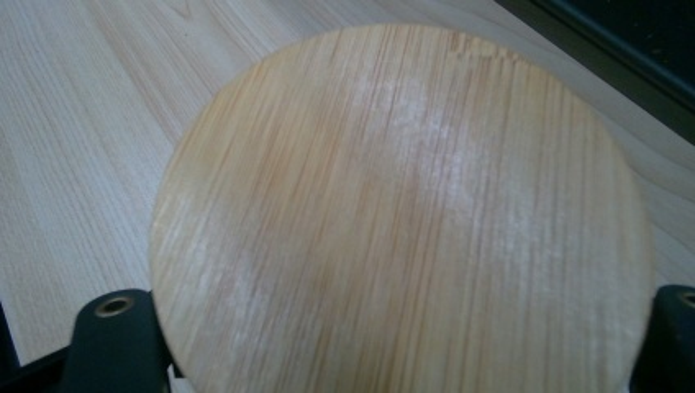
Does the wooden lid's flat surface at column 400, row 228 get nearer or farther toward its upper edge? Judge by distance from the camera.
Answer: Farther.
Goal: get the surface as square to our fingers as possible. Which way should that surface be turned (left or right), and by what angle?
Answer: Turn it 5 deg right.
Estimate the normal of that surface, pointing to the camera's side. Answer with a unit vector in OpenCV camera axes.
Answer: [-0.06, -0.38, -0.92]
